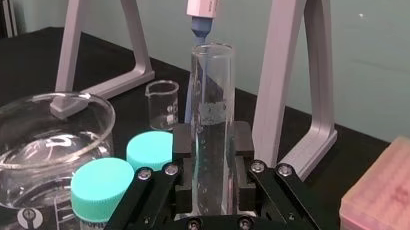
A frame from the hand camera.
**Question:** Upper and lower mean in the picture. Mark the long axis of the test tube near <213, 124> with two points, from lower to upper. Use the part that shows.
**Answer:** <212, 216> and <214, 43>

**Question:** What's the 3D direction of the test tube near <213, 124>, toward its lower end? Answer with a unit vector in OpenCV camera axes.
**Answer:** [-0.02, 0.94, 0.33]

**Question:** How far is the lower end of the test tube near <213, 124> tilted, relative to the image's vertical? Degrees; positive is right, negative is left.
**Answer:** -1

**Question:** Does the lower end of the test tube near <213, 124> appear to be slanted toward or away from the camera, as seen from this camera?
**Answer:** Away from the camera.

